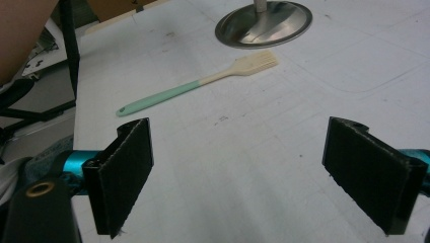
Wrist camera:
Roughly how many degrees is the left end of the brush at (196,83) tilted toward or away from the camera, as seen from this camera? 1° toward the camera
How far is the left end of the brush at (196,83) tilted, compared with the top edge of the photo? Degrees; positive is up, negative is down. -21
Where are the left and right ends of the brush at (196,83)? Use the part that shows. (116,113) and (275,54)
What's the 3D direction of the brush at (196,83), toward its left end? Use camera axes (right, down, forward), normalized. [-0.93, 0.36, -0.03]
